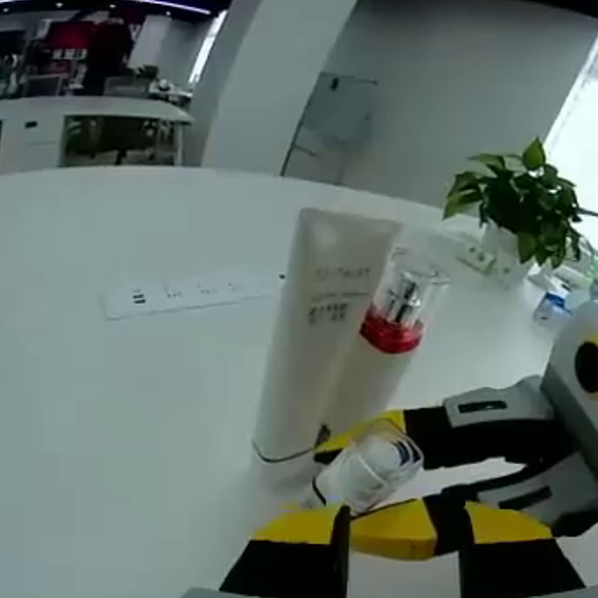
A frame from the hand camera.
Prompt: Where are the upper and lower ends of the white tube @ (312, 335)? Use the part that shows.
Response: (353, 208) and (279, 464)

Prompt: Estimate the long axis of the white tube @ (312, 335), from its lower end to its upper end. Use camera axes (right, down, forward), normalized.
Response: x=0.24, y=-0.90, z=-0.37

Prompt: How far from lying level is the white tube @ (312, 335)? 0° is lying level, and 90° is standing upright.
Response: 83°

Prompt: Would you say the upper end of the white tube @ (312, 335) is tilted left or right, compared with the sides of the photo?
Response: right

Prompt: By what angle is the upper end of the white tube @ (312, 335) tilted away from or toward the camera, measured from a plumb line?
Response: 7° away

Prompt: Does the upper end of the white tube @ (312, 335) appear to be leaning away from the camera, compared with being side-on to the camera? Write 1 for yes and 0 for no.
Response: 0

